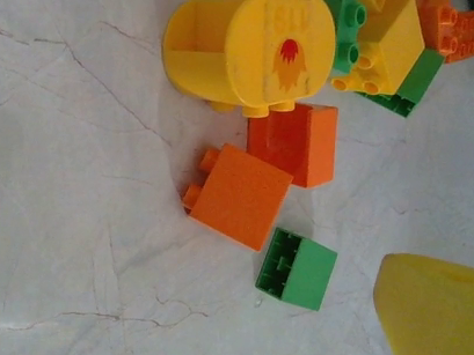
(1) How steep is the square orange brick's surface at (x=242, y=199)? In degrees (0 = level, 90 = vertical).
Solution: 46 degrees.
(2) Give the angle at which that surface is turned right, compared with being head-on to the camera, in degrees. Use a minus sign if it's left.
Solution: 9
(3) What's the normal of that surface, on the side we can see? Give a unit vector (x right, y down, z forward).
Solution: x=0.15, y=-0.13, z=-0.98
